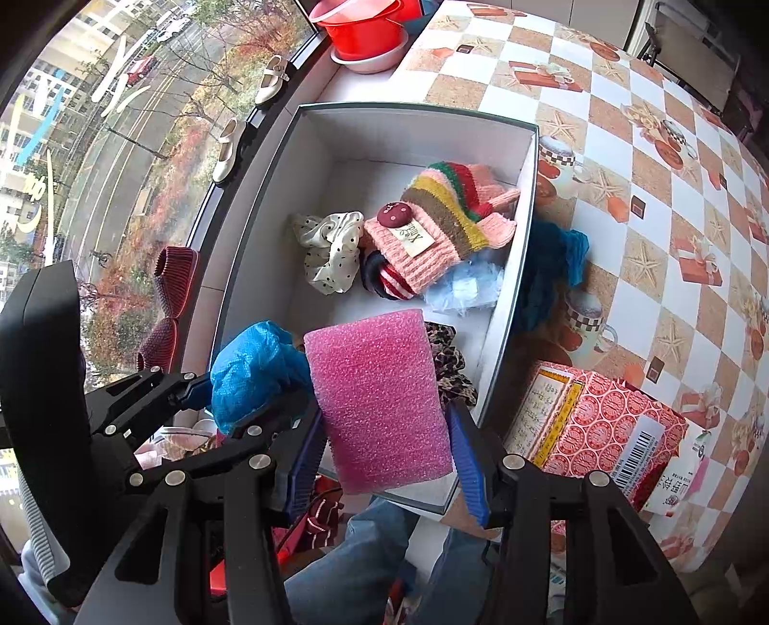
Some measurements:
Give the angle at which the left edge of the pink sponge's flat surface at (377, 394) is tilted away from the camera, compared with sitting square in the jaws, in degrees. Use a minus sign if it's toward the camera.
4
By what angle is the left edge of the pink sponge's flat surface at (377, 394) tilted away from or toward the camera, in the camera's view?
away by 6 degrees
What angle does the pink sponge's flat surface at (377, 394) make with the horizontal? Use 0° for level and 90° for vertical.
9 degrees
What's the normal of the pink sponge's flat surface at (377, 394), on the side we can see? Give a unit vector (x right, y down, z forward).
(-0.08, -0.07, -0.99)
